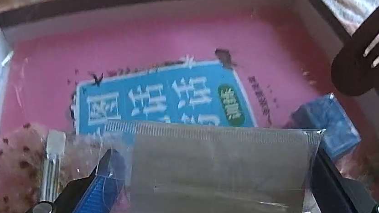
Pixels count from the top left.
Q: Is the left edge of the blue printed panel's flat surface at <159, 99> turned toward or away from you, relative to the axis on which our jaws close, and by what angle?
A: toward me by 5 degrees
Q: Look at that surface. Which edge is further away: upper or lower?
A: the upper edge
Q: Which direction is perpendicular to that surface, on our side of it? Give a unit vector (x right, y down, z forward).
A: [0.03, -0.56, -0.83]
